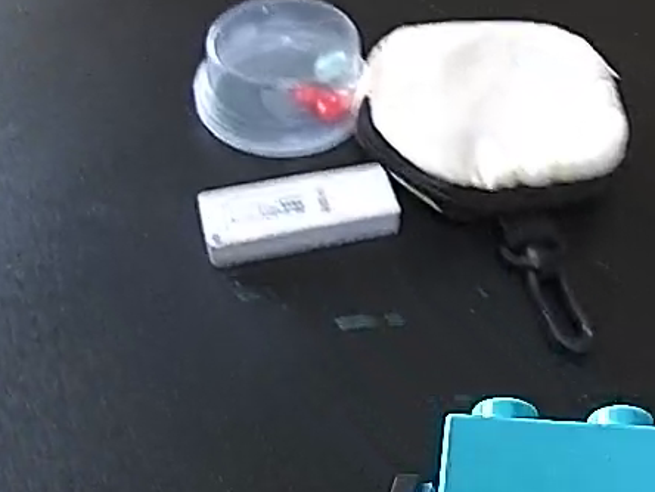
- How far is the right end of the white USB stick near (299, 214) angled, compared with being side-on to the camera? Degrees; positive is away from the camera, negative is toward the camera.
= 8
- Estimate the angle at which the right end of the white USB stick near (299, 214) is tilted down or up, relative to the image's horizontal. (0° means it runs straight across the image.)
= 12° up
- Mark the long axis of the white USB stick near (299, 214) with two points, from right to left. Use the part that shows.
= (396, 194) and (203, 236)
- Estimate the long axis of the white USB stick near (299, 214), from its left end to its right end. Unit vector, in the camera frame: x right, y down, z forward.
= x=0.96, y=-0.21, z=0.17
